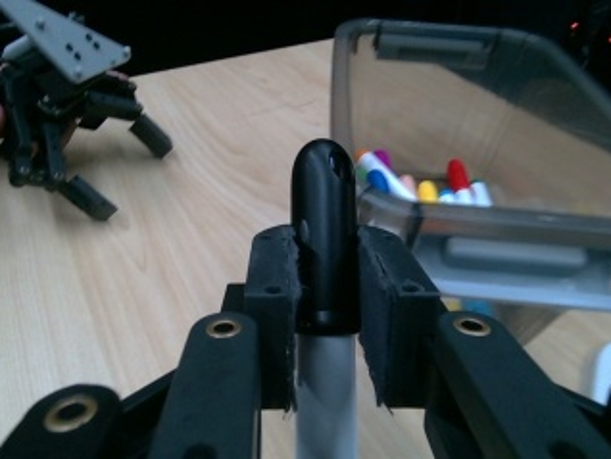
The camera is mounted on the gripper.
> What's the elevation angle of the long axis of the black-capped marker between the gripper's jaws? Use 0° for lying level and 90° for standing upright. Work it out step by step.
Ends: upper <324, 138>; lower <329, 335>
Axis, lower to upper (right, down, forward): (-0.01, -0.97, 0.25)
Up: (0.06, -0.72, -0.69)
Result: 31 deg
